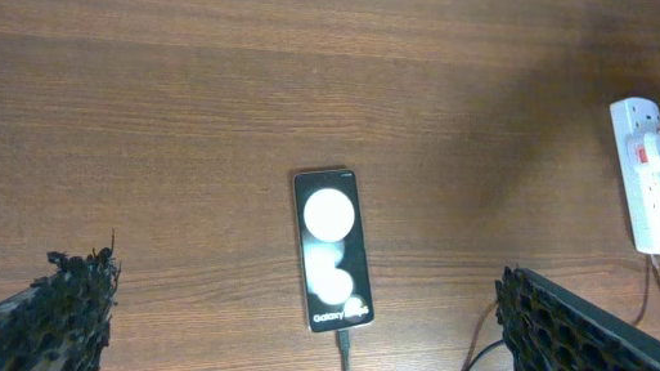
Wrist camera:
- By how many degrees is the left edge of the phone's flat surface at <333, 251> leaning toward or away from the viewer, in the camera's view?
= toward by 15°
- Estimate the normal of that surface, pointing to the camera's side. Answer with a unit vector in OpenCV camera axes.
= (0.25, -0.13, -0.96)
